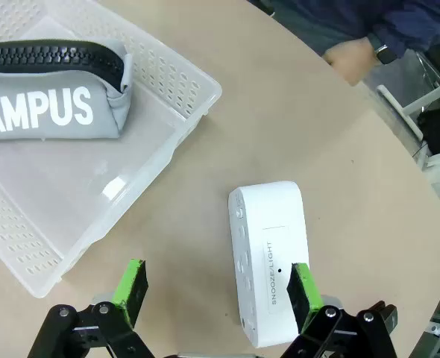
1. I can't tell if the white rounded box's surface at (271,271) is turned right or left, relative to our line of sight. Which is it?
Right.
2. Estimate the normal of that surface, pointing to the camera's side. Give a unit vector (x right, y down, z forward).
(0.15, -0.16, -0.98)
